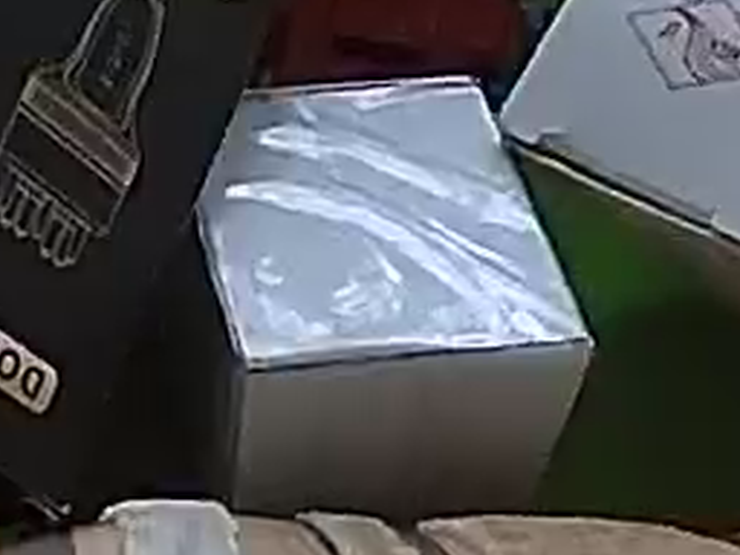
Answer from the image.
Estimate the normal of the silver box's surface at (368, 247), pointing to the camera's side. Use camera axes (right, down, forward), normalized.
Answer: x=0.16, y=-0.68, z=-0.72
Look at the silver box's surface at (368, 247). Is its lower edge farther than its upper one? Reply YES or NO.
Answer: NO
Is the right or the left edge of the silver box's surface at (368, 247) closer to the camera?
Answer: The left edge
